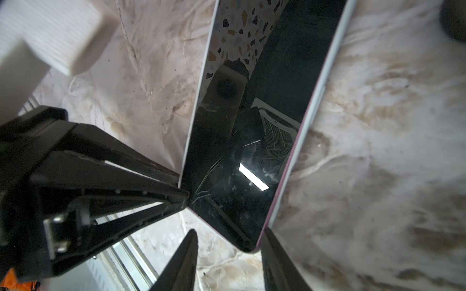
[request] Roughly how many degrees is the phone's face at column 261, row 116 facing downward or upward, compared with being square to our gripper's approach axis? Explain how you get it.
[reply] Normal (right, down, forward): [-0.43, 0.08, -0.90]
Fingers: [-0.03, -0.46, 0.89]
Result: 22 degrees upward.
